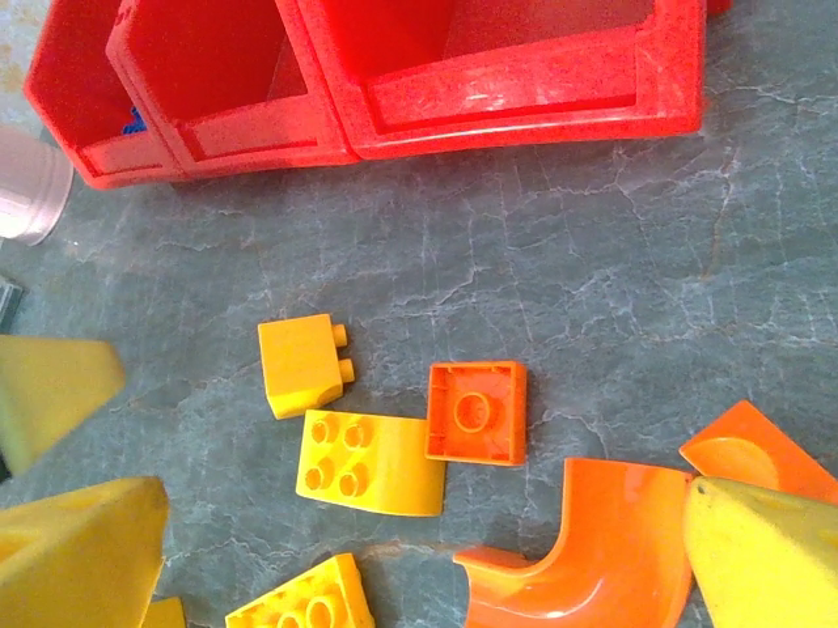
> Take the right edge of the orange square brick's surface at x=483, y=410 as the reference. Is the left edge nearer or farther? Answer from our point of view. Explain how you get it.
Normal (right, down, forward): [-0.55, -0.24, -0.80]
Result: Farther
